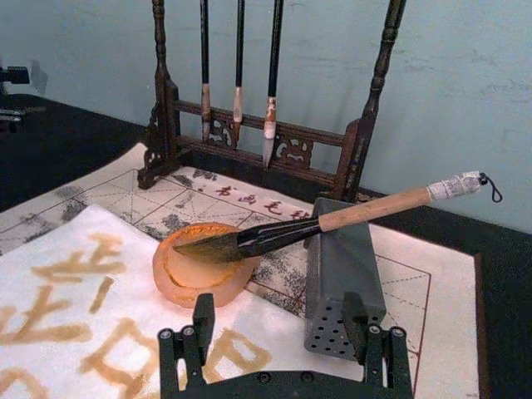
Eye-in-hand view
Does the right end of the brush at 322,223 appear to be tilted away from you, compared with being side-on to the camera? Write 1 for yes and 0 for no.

0

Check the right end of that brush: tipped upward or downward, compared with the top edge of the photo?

Up.

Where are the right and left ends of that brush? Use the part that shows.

488,177 and 176,262

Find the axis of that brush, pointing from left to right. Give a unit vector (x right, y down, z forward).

[0.88, -0.28, -0.37]

